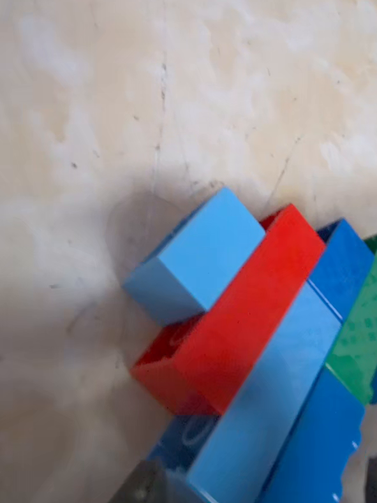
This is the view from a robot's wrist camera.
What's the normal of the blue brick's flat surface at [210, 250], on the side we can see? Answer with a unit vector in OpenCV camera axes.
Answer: [0.41, -0.25, -0.88]
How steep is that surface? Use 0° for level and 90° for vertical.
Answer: 2 deg
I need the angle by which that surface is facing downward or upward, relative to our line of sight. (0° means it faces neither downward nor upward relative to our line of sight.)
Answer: 16 deg up
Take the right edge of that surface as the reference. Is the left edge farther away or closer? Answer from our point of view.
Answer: closer
